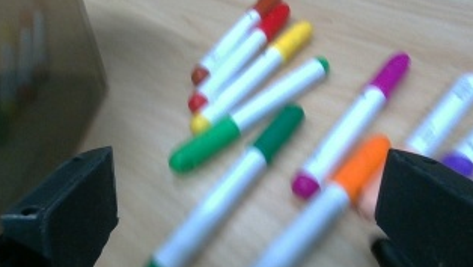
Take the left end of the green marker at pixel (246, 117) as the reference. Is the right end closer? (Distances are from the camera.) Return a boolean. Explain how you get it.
Ends: right (327, 61); left (171, 169)
Axis, left to right (right, down, forward): x=0.74, y=-0.52, z=0.42
Result: false
